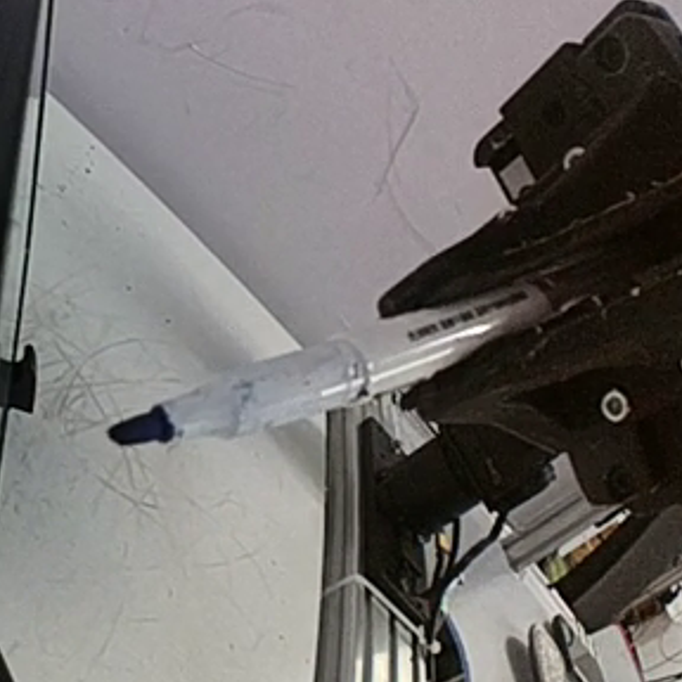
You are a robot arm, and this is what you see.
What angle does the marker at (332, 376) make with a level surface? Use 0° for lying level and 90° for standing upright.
32°

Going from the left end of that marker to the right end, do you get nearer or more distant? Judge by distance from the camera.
more distant

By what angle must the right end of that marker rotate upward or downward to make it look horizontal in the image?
turn it 19° down

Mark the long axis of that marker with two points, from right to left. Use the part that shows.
(549, 296) and (112, 444)

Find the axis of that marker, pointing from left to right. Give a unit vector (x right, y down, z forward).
(0.74, -0.22, 0.63)

